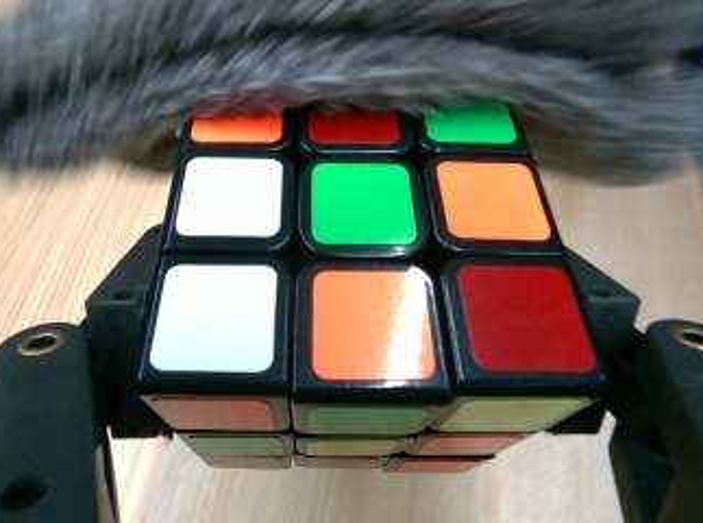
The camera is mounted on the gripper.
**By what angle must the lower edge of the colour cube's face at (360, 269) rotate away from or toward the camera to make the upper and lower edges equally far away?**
Turn it 28° away from the camera.

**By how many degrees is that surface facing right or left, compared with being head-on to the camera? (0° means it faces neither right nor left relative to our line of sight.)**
5° right.

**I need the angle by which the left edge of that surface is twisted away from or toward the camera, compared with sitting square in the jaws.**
1° away.

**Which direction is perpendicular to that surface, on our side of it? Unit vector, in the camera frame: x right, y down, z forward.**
(0.07, -0.48, -0.87)

